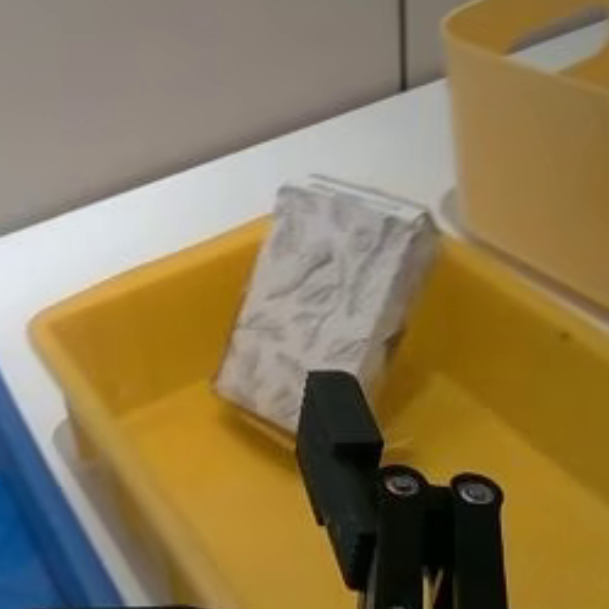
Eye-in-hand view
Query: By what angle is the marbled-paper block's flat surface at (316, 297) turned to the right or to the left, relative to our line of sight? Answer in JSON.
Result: {"direction": "left", "degrees": 22}
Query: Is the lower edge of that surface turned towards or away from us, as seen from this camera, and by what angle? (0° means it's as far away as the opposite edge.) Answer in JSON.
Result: {"direction": "towards", "degrees": 7}
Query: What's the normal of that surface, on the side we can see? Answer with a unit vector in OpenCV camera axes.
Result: x=-0.38, y=-0.11, z=-0.92
